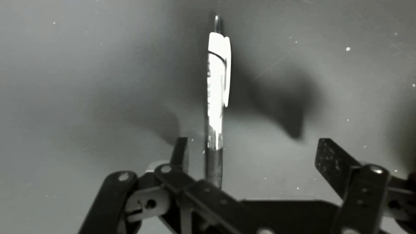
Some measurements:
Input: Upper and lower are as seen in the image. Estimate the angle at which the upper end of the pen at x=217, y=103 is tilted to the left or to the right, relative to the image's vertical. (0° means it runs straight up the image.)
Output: 2° right
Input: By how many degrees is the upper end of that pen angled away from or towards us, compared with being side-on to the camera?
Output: 19° towards
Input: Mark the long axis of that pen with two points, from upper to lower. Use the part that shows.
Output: x=220, y=15 and x=213, y=187
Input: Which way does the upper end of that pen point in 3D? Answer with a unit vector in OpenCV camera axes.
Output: x=0.03, y=-0.94, z=-0.34
